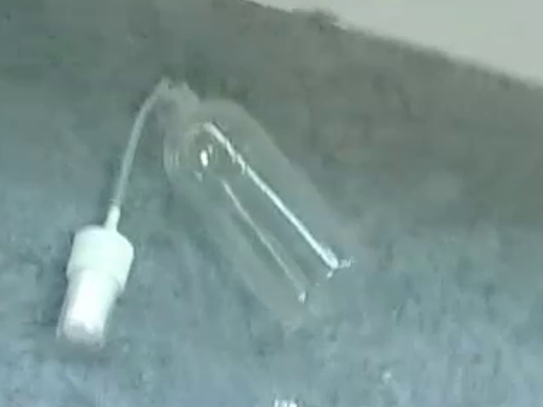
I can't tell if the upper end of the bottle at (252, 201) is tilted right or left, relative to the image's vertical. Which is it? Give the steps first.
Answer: Ends: upper (167, 88); lower (333, 307)
Result: Left
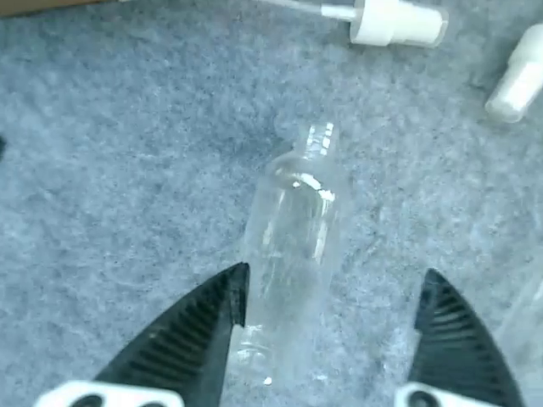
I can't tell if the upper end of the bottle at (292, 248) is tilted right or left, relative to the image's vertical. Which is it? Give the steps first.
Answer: Ends: upper (313, 120); lower (271, 387)
Result: Right
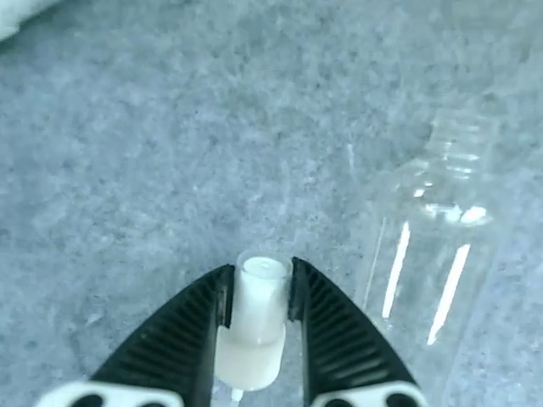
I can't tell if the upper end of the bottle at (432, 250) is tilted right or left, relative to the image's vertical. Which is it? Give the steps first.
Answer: Ends: upper (463, 110); lower (400, 393)
Result: Right
